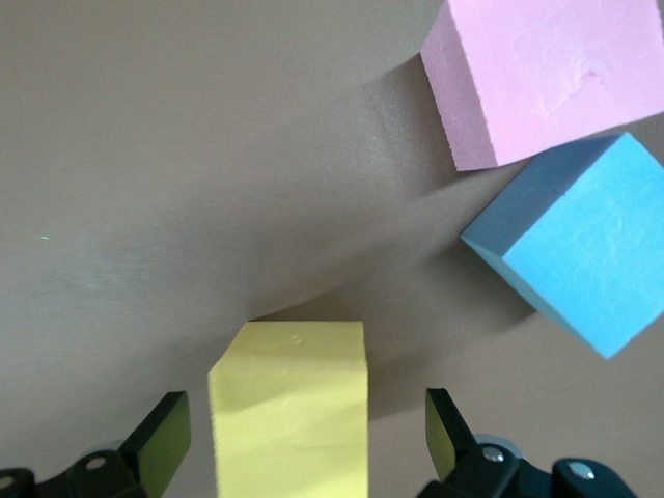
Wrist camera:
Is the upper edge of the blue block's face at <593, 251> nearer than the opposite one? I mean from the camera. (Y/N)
Y

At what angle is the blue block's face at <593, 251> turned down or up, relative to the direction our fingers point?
2° down

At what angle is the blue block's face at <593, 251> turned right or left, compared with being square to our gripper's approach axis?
4° left

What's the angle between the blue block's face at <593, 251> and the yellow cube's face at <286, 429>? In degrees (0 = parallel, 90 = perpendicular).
2°

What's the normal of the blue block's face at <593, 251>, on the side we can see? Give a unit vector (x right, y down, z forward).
x=-0.07, y=0.15, z=-0.99

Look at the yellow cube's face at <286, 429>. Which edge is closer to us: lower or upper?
upper

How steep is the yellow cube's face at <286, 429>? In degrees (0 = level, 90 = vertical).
1°

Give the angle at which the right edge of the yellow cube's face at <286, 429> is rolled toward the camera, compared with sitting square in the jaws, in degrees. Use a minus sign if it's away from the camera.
2

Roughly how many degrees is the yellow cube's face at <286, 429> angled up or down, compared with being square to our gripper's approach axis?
3° down

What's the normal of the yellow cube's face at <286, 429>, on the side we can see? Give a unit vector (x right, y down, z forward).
x=-0.03, y=0.16, z=-0.99

